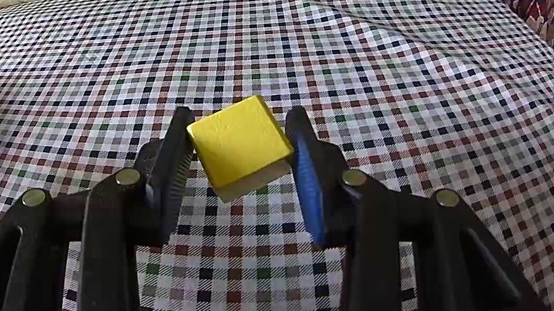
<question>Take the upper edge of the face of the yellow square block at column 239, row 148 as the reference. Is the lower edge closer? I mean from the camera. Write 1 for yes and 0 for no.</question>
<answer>1</answer>
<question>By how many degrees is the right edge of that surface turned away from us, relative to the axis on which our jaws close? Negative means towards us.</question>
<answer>-6</answer>
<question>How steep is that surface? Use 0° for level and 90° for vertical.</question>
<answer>22°</answer>
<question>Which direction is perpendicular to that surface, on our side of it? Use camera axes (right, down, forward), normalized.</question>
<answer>[0.01, -0.22, -0.97]</answer>
